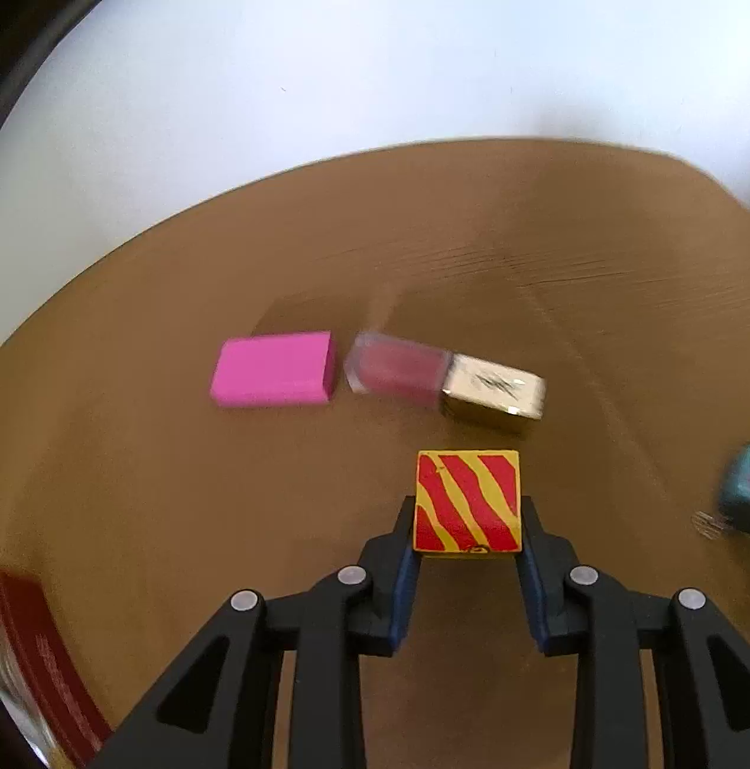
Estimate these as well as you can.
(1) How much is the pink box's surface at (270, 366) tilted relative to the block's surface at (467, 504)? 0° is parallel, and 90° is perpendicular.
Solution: 8 degrees
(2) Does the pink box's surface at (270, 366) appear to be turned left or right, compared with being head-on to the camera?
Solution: left
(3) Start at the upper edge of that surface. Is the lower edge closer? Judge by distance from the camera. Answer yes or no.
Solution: yes
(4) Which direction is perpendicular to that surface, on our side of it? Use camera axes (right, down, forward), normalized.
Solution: x=-0.16, y=-0.47, z=-0.87
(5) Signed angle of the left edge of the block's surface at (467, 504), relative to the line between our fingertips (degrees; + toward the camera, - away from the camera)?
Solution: -3
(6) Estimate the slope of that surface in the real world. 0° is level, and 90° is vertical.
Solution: 7 degrees
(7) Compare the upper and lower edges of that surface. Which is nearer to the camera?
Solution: lower
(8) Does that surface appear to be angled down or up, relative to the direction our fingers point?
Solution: up
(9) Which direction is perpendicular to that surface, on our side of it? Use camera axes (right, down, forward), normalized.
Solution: x=-0.25, y=-0.55, z=-0.80
